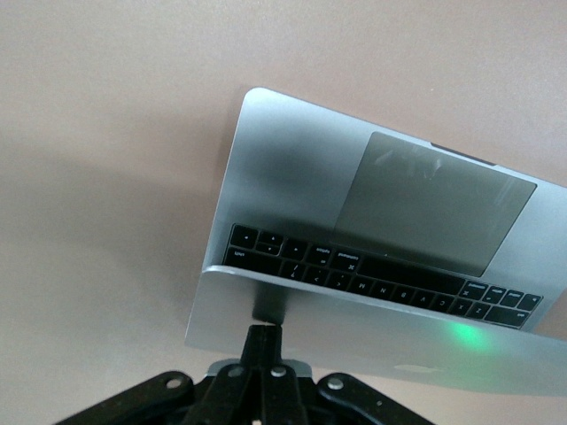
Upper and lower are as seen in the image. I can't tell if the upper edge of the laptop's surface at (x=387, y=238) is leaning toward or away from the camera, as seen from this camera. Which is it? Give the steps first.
Normal (right, down, forward): [0.09, 0.40, -0.91]
Result: Toward the camera.

